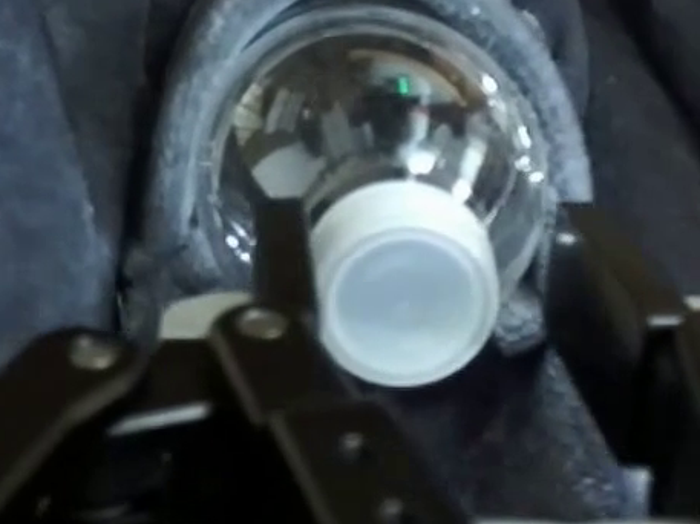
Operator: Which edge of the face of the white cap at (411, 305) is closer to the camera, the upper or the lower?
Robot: The upper edge.
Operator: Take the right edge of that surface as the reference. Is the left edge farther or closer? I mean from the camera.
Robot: Closer.
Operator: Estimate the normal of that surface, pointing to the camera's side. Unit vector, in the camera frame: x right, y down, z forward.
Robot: (0.24, 0.42, -0.88)
